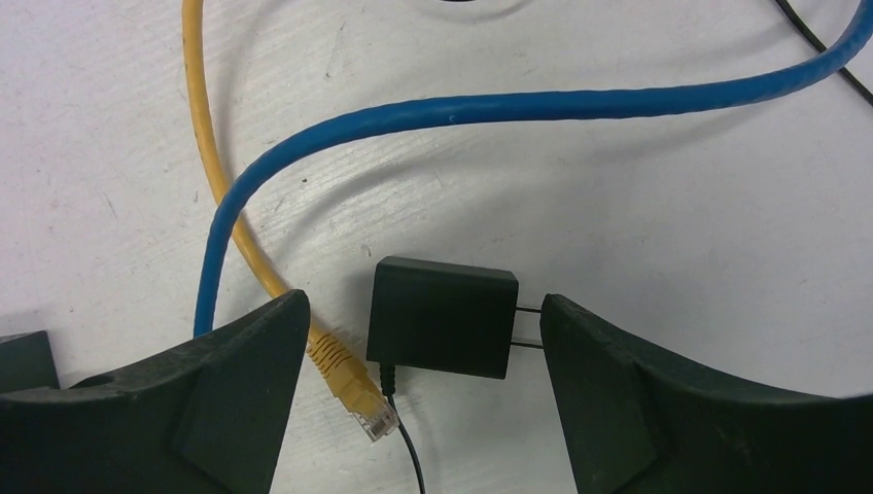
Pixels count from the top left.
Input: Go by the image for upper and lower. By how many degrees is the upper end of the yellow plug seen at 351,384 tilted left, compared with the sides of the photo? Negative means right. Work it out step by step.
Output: Ends: upper 317,336; lower 388,434
Result: 36
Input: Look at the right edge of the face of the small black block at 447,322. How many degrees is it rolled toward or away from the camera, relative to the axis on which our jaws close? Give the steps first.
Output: Normal (right, down, forward): (-0.02, 0.11, -0.99)
Line between the fingertips: (1.00, 0.00, 0.01)
Result: 2° toward the camera
